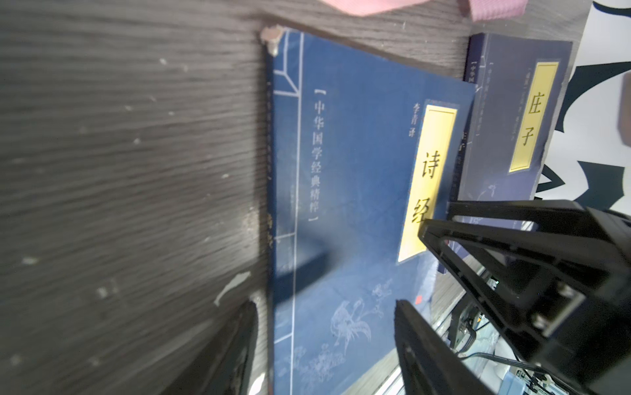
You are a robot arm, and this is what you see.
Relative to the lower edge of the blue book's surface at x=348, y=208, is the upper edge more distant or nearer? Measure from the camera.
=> nearer
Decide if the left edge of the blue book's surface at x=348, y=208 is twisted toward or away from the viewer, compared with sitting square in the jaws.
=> toward
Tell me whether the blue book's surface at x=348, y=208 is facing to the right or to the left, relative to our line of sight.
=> right
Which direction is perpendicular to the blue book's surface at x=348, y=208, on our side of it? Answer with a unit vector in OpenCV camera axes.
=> [0.56, 0.29, -0.78]
